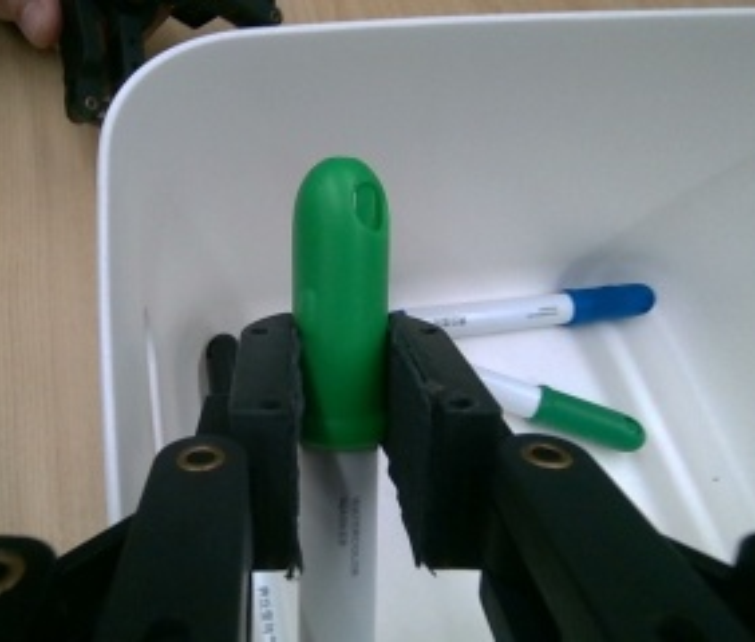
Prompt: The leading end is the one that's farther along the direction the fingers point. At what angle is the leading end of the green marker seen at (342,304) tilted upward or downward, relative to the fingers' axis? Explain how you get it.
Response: Ends: upper (340,158); lower (344,448)
Axis, lower to upper (right, down, forward): [-0.01, -1.00, -0.03]
Fingers: [-0.14, -0.31, 0.94]
Result: 74 degrees up

